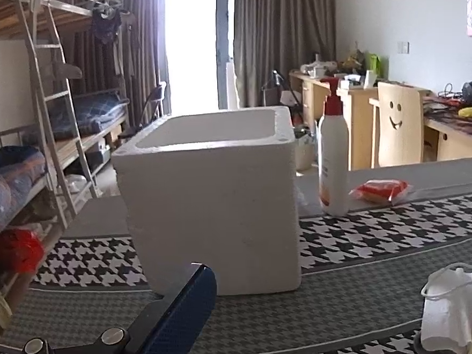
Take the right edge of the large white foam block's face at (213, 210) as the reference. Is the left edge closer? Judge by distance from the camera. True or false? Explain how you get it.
Normal (right, down, forward): [-0.10, 0.38, -0.92]
Result: false
